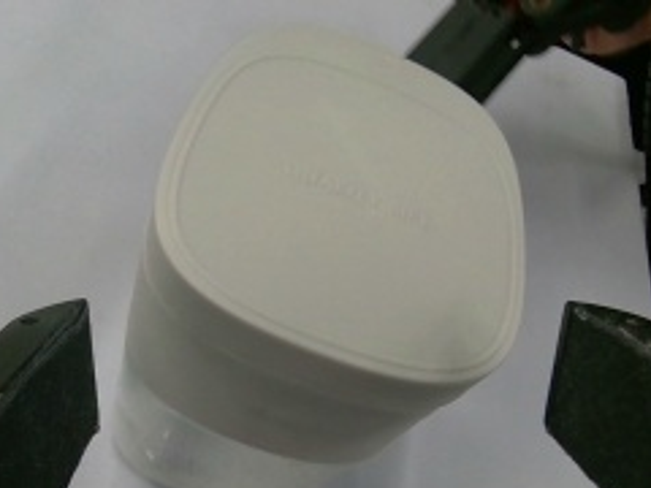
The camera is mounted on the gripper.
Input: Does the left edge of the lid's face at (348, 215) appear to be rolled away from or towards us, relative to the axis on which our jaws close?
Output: towards us
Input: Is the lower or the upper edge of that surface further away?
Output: the upper edge
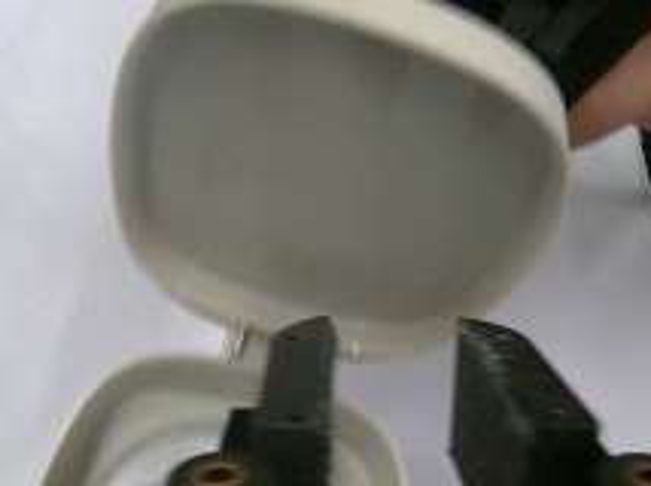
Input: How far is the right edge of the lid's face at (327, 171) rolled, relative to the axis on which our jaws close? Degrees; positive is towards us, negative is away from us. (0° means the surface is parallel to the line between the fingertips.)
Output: 11
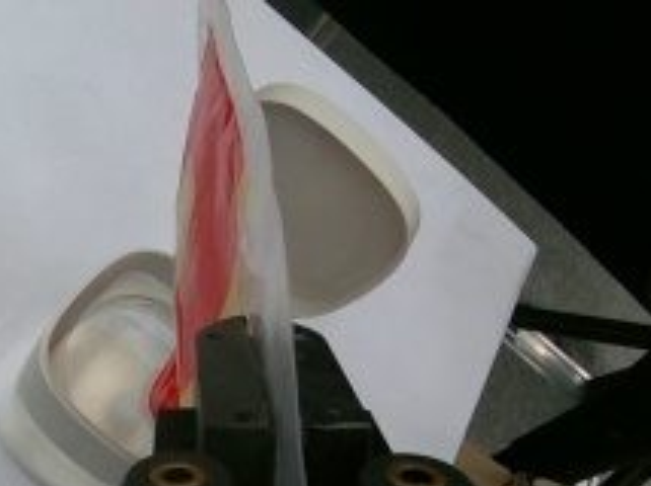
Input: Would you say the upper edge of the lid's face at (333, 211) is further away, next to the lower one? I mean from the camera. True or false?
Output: false
